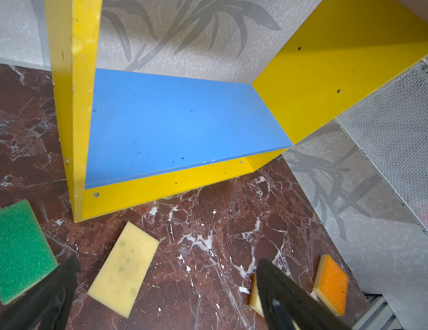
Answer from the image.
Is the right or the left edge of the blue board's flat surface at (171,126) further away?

right

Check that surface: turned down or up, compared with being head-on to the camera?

up

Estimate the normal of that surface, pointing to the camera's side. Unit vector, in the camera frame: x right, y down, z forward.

[0.56, -0.49, -0.67]

